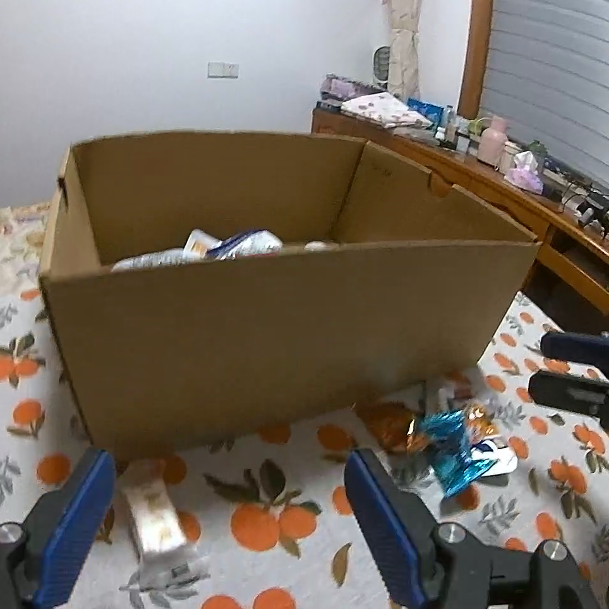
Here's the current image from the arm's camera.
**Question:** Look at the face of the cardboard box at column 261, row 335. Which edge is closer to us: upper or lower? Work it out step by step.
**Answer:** Normal (right, down, forward): x=0.45, y=0.61, z=-0.65
Result: The upper edge

